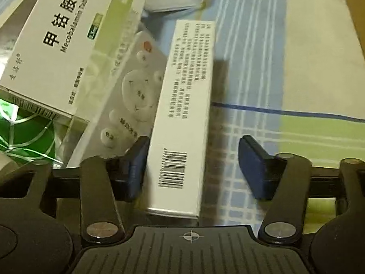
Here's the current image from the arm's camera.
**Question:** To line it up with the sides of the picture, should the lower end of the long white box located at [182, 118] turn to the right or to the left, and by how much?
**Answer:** turn it right by 8 deg

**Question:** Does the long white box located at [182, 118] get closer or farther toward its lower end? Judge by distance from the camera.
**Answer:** closer

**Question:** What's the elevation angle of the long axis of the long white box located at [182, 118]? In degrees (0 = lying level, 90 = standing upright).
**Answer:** 4 deg

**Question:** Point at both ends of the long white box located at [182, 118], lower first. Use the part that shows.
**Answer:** [169, 217] and [196, 19]

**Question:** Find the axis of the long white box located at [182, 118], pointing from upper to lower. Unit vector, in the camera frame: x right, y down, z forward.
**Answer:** [-0.11, 0.84, -0.53]

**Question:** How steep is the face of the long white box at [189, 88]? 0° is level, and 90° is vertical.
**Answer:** 1 deg

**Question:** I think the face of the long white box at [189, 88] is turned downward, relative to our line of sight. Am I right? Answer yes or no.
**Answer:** no

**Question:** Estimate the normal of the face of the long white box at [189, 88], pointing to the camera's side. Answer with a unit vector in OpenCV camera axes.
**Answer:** [-0.04, -0.49, -0.87]

